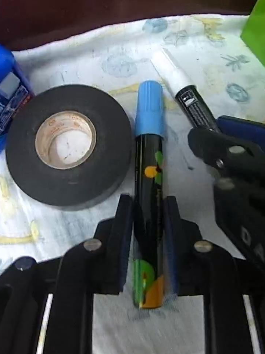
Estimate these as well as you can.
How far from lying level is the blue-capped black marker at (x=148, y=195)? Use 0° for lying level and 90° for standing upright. 0 degrees
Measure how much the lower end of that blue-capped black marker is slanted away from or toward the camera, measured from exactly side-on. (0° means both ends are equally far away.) 15 degrees toward
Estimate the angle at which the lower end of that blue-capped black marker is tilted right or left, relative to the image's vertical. 1 degree left
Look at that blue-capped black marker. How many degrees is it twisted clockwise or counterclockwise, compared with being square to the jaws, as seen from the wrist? 2 degrees clockwise
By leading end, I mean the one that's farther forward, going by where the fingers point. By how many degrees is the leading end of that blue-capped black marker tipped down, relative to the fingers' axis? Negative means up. -51
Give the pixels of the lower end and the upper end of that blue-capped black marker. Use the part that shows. (x=146, y=309) and (x=151, y=80)
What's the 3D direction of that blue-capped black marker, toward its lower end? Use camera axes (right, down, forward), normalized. x=-0.05, y=0.96, z=-0.28
